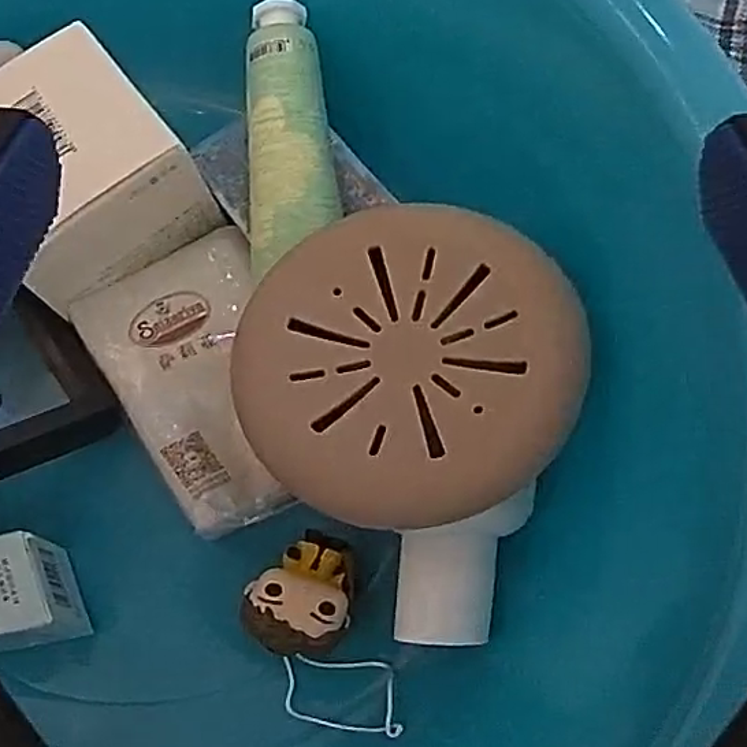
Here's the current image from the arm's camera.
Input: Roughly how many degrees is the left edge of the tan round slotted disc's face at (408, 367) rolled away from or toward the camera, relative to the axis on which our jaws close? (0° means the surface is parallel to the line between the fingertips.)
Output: 10° away
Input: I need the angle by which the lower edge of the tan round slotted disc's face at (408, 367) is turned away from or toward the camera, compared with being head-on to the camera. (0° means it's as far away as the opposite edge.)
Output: 14° toward
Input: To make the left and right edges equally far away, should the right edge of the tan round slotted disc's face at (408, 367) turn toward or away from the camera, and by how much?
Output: turn it 8° away from the camera
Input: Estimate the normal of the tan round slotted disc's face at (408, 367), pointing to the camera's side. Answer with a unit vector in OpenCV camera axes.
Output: x=-0.17, y=-0.23, z=-0.96
